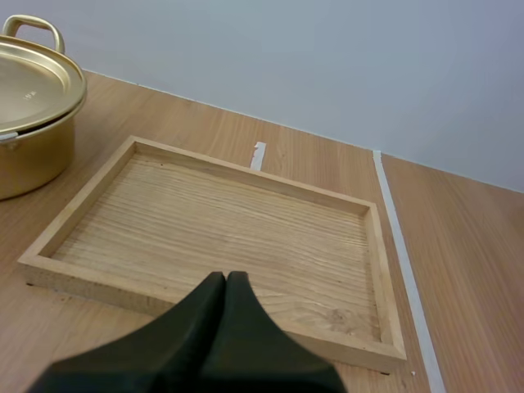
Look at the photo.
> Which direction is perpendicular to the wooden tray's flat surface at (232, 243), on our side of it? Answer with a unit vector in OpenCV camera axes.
[0.23, -0.71, -0.66]
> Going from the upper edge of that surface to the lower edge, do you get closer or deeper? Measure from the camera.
closer
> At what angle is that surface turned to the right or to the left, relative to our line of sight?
to the right by 12 deg
